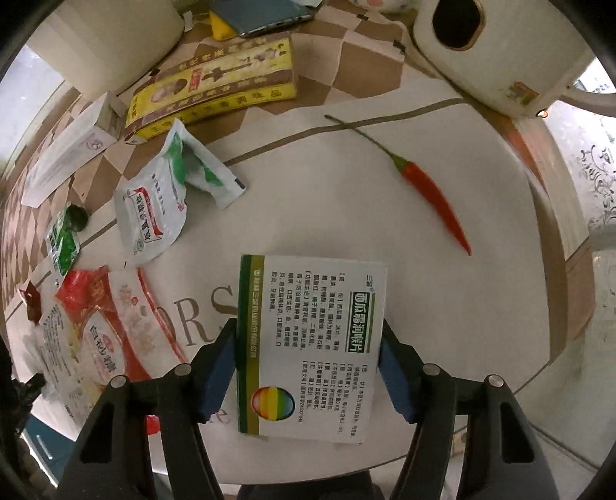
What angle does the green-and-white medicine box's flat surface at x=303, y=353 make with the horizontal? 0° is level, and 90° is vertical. 2 degrees
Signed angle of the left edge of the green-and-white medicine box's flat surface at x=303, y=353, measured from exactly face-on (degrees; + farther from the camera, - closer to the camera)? 4
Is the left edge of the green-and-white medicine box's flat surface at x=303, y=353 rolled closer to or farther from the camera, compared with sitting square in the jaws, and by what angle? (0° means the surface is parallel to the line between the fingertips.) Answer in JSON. {"direction": "farther", "degrees": 3}
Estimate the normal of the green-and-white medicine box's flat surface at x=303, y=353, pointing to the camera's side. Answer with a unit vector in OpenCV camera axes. [-0.05, -0.14, -0.99]
